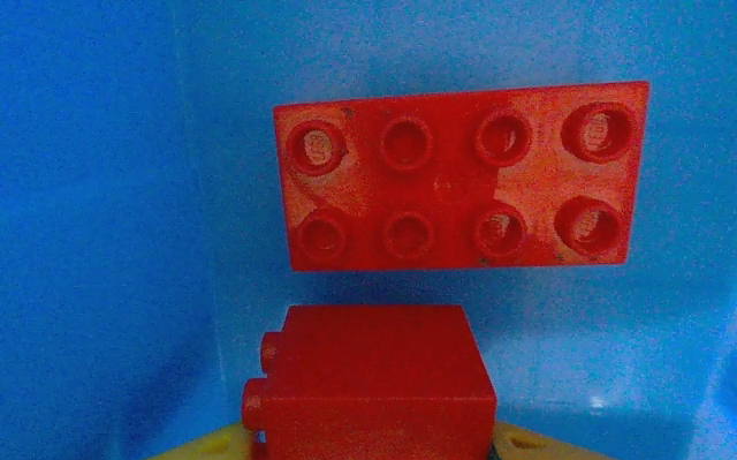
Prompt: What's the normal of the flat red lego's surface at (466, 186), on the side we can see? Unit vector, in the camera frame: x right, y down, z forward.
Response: (-0.09, 0.22, -0.97)

